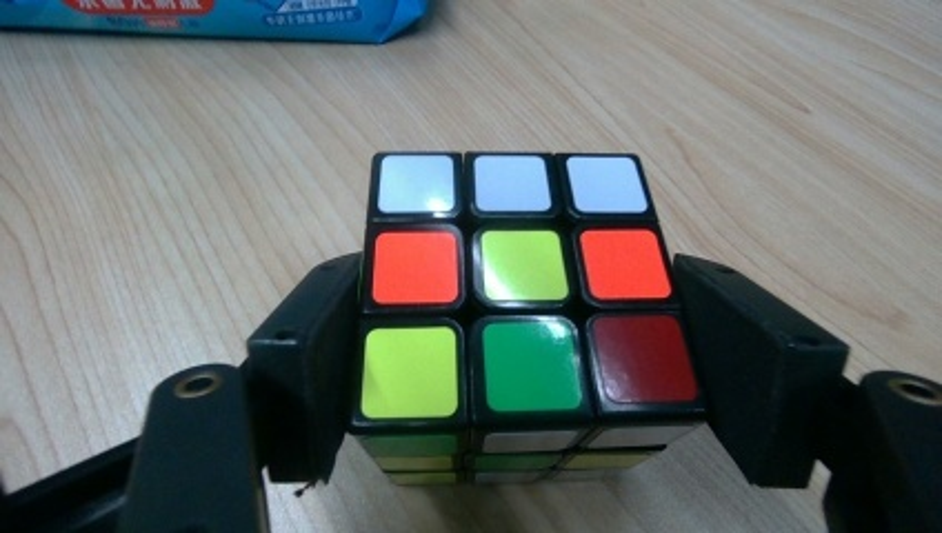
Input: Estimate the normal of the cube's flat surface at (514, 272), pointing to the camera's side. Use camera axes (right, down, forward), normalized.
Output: (0.03, -0.45, -0.89)
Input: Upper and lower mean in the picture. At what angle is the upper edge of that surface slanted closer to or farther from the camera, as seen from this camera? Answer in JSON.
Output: {"direction": "farther", "degrees": 26}
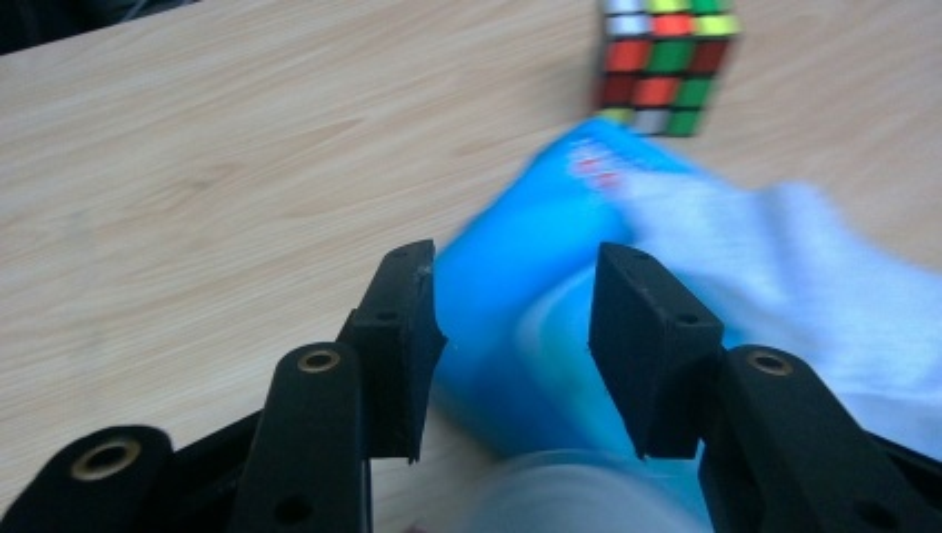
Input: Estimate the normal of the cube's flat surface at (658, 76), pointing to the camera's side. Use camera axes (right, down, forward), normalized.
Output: (-0.06, 0.75, -0.66)
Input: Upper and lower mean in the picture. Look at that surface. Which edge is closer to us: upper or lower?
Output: Upper.
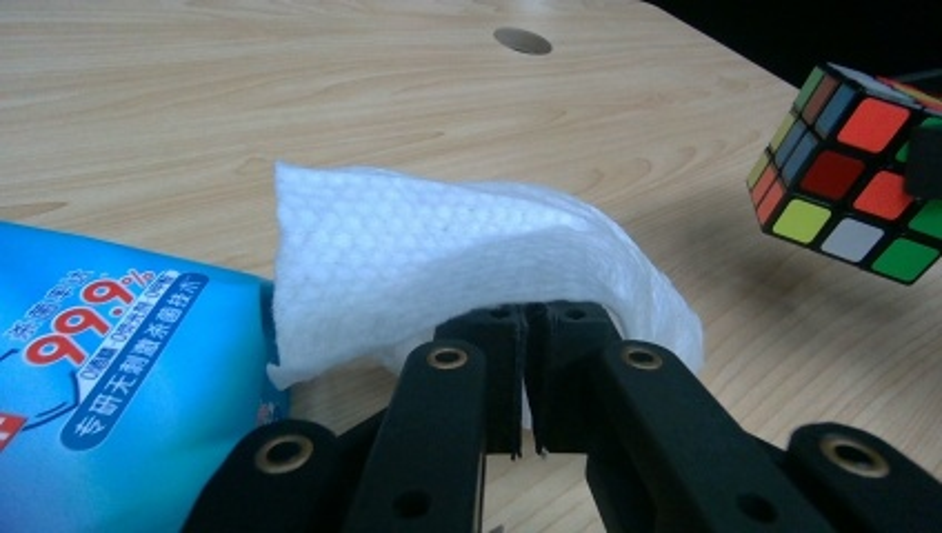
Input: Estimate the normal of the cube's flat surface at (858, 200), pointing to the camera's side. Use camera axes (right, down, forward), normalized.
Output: (-0.34, 0.50, -0.79)
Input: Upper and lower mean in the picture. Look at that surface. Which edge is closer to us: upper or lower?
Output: Upper.
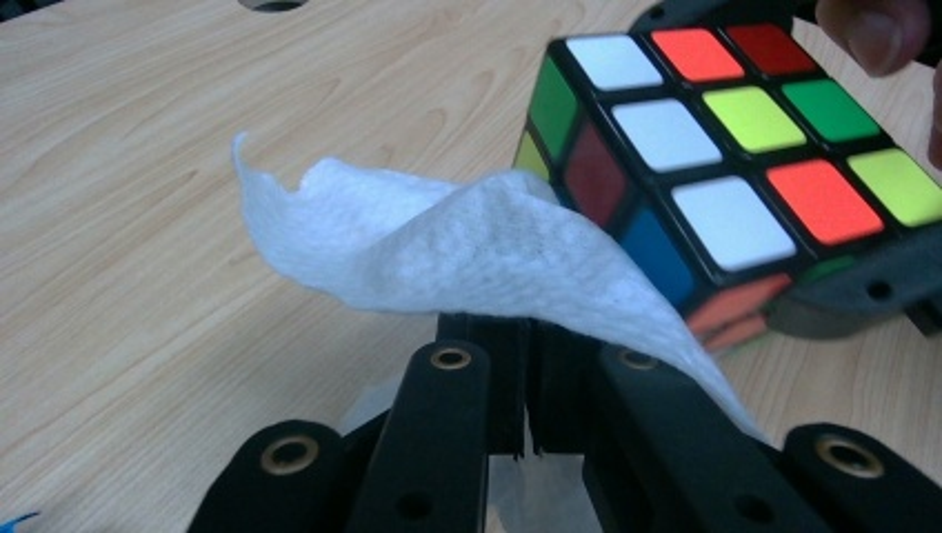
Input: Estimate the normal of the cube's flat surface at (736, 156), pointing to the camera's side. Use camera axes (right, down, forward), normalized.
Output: (0.11, -0.50, -0.86)
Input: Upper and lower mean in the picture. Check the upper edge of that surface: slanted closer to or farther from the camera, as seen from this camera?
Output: Farther.
